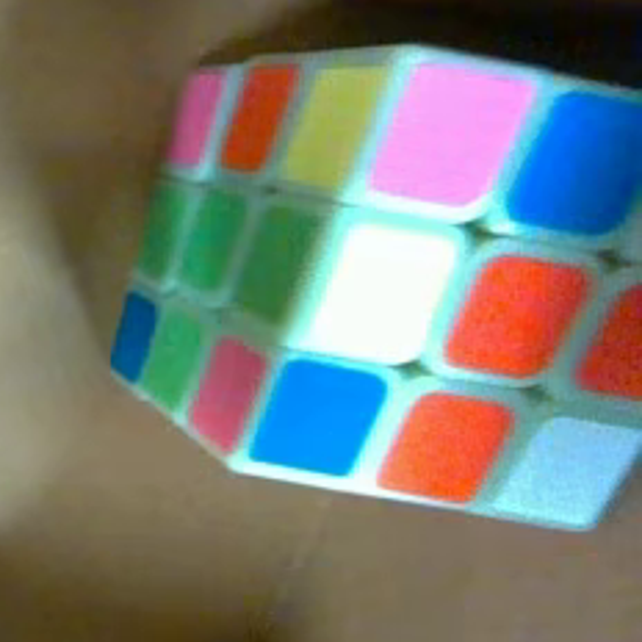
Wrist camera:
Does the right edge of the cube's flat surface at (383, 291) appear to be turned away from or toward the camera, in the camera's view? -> Away.
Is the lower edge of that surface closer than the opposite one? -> No.
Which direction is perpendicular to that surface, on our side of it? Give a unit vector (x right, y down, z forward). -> [0.47, 0.28, -0.84]
